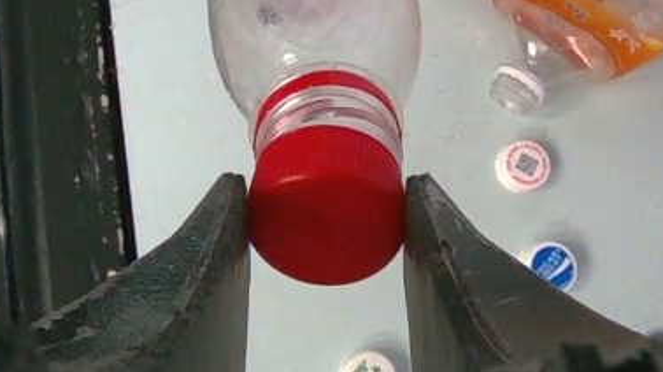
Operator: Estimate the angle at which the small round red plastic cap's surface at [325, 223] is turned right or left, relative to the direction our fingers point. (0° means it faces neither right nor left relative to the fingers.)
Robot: Right by 3°.
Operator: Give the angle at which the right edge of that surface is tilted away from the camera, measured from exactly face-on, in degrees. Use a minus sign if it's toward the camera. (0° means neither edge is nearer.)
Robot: 2
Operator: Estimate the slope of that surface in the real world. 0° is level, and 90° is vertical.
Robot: 37°.
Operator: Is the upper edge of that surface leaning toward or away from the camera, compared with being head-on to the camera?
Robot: Toward.
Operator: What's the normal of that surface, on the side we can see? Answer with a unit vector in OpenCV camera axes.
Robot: [0.04, 0.48, -0.88]
